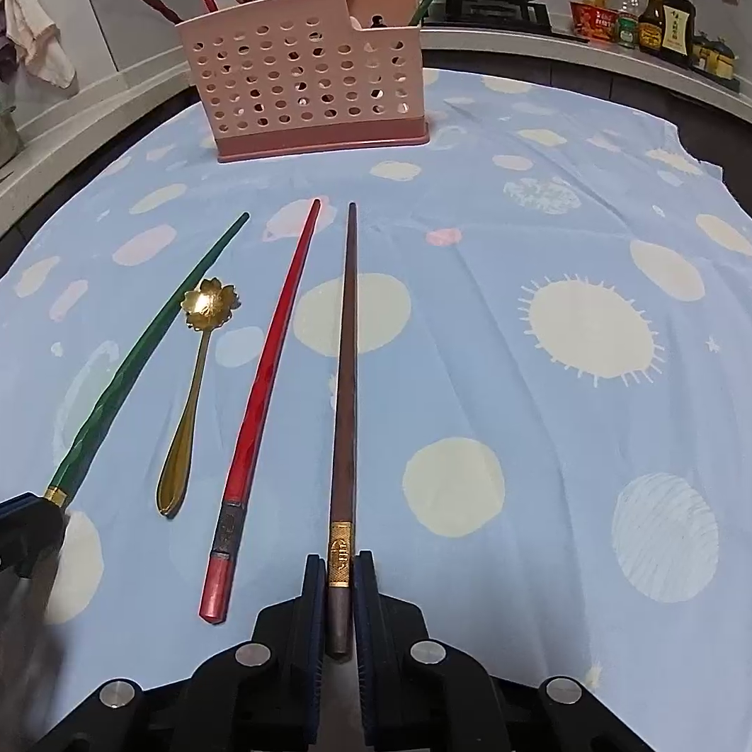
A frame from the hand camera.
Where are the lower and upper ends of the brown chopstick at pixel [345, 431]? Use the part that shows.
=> [336, 661] and [353, 202]
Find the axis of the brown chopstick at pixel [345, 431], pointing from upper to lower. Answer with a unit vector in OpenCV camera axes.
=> x=0.01, y=0.75, z=-0.66
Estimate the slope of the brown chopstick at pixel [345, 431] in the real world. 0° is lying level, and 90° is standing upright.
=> 2°
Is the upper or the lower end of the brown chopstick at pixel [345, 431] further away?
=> The upper end
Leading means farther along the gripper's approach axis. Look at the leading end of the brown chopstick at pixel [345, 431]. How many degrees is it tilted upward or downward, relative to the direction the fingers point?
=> Upward by 45°
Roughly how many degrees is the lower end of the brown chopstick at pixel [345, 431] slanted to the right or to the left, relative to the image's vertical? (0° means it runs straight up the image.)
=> To the left by 2°
